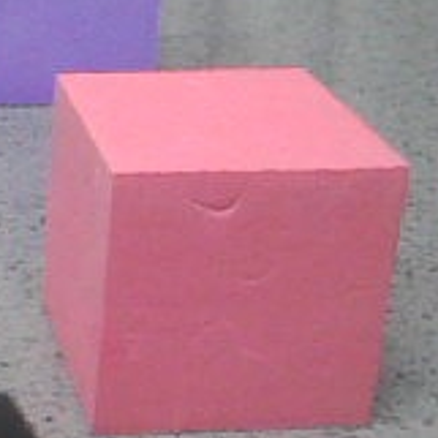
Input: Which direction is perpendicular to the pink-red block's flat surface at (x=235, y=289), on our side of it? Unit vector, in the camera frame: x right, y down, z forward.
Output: (0.25, 0.41, -0.88)
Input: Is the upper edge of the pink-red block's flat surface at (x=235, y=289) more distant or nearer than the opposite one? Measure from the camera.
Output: Nearer.
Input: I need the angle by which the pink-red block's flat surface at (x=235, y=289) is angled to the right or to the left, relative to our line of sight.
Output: To the right by 17°.
